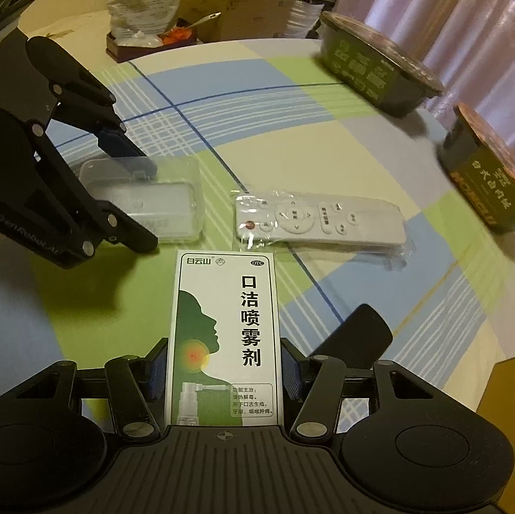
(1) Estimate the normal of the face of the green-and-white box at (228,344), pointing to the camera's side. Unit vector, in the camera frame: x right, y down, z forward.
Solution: x=0.10, y=-0.59, z=-0.80
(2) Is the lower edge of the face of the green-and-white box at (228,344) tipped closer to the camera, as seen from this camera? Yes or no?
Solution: yes
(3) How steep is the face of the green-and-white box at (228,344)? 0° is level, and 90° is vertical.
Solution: 13 degrees
